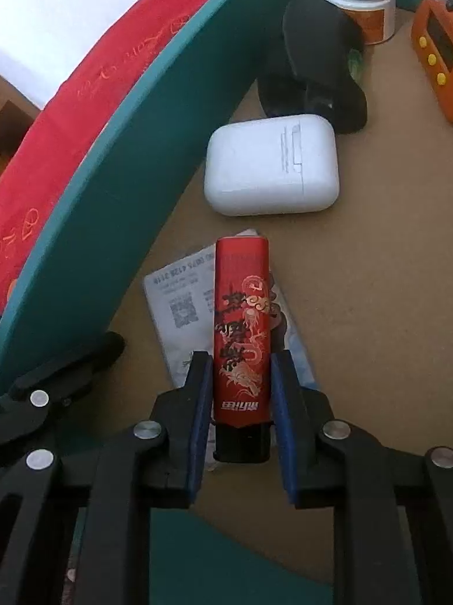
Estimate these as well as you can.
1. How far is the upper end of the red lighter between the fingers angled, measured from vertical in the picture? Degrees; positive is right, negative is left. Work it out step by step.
Ends: upper column 245, row 236; lower column 238, row 462
Result: 2
